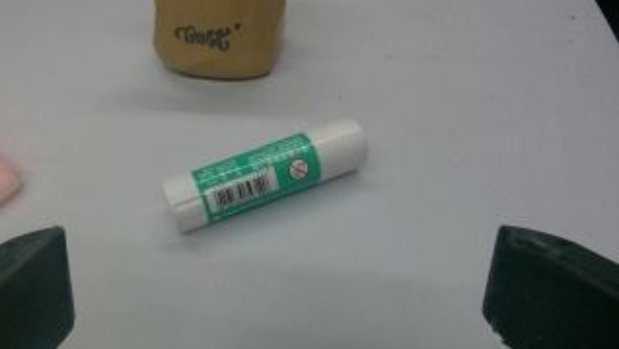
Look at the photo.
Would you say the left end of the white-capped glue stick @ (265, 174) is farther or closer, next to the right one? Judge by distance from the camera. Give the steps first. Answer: Ends: left (170, 208); right (365, 138)
Axis, right to left (right, down, forward): [-0.88, 0.32, -0.33]
Result: Closer.
